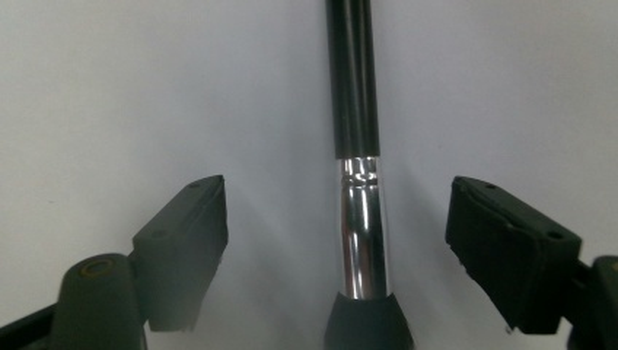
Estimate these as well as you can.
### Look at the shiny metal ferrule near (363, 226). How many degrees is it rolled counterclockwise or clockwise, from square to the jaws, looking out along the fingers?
counterclockwise by 5 deg

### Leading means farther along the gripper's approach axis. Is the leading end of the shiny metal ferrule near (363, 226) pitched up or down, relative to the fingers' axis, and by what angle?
up by 72 deg

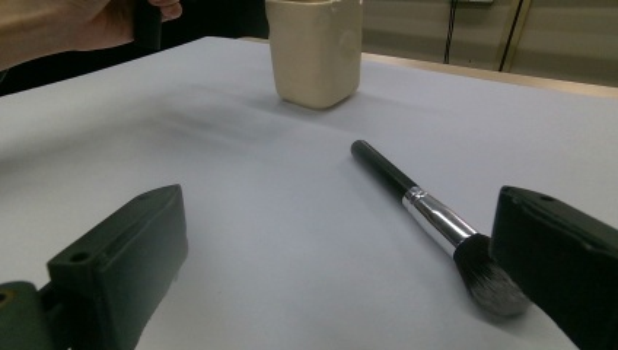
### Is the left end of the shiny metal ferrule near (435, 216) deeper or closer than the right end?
deeper

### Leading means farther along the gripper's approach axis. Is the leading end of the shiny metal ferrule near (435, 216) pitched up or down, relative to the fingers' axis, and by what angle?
up by 15 deg

